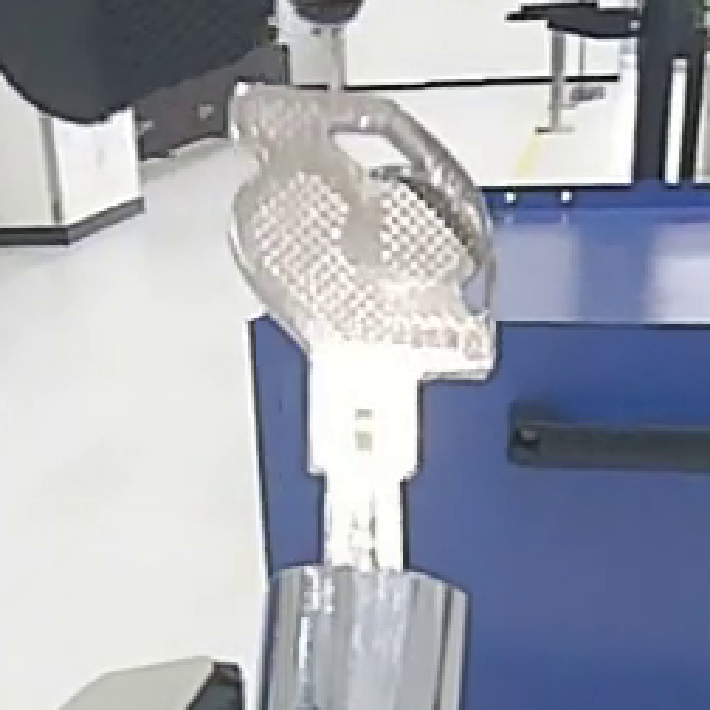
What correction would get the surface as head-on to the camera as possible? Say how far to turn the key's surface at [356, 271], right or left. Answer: turn it left by 5 degrees
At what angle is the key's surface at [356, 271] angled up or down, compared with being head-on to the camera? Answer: up by 25 degrees
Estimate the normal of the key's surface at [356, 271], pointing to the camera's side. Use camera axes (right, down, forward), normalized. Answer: x=0.08, y=-0.36, z=-0.93
